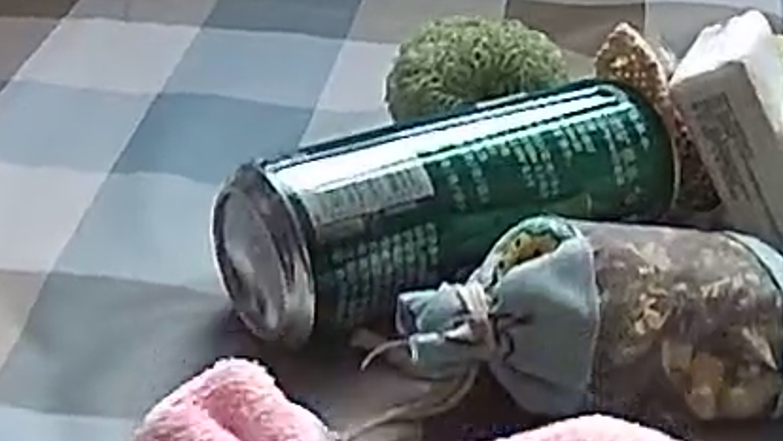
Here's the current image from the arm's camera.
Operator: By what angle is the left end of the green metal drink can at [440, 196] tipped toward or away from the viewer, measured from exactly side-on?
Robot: toward by 30 degrees
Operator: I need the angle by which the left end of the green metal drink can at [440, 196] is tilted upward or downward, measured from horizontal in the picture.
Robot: down by 21 degrees
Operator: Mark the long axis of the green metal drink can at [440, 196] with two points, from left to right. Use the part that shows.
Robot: [222, 284] and [660, 114]
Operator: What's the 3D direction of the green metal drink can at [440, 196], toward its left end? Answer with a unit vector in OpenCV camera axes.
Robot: [-0.83, 0.33, -0.45]
